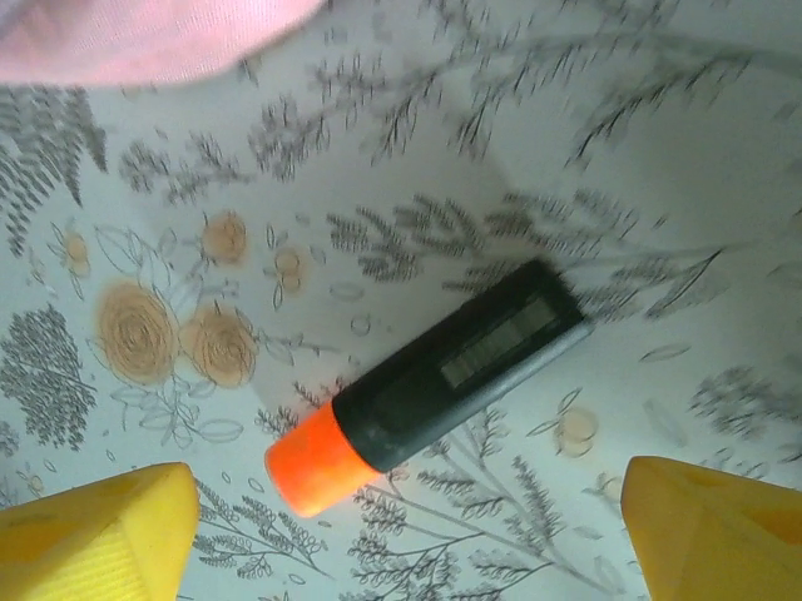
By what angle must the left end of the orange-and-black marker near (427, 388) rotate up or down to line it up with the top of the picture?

turn it 34° up

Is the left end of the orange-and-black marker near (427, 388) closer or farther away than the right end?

farther away

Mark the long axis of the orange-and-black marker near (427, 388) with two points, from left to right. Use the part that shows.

(276, 489) and (571, 291)

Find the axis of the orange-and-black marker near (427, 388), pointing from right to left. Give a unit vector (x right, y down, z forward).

(-0.76, 0.58, 0.29)

